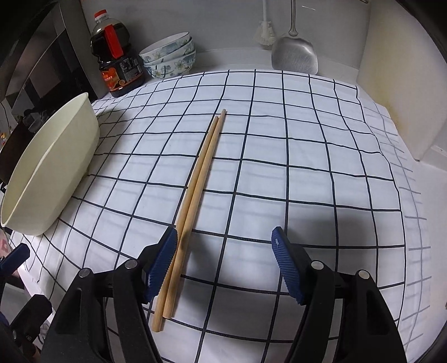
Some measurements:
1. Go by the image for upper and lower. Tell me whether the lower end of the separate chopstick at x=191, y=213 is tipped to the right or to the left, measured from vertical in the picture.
Left
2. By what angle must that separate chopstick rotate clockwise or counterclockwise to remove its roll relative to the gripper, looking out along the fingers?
Turn it 15 degrees CCW
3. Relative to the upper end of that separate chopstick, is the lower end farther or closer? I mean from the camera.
Closer
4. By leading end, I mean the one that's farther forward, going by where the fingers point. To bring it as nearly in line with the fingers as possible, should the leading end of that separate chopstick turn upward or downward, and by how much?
Turn it 46 degrees down
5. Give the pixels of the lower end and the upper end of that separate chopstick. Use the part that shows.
x=166, y=318 and x=224, y=109
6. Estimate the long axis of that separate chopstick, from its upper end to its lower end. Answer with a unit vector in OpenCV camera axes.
(-0.19, 0.83, -0.52)
